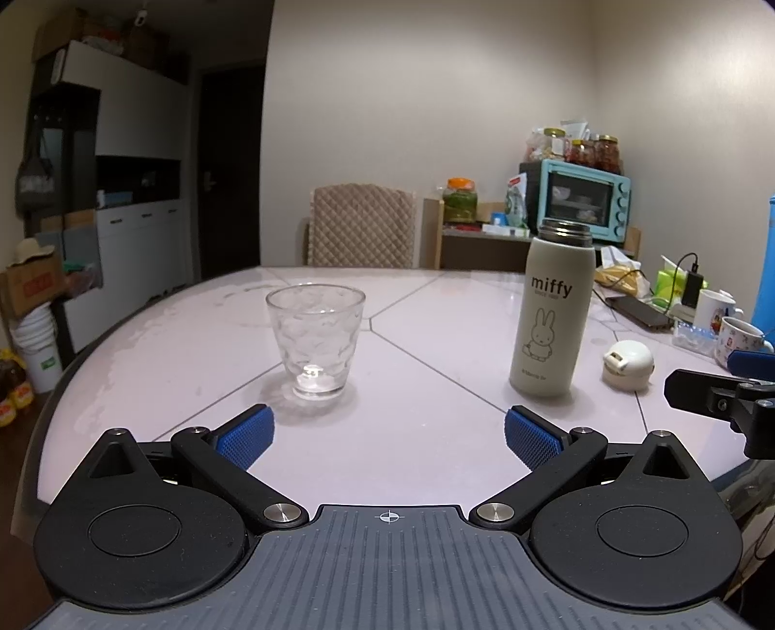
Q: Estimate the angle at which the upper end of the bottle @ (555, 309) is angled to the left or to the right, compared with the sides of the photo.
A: 10 degrees right
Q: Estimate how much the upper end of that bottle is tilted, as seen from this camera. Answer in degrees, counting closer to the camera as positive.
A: 15
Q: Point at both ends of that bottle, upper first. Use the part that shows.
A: (568, 221) and (535, 395)
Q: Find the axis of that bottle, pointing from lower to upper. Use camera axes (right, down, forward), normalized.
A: [0.05, -0.95, -0.32]
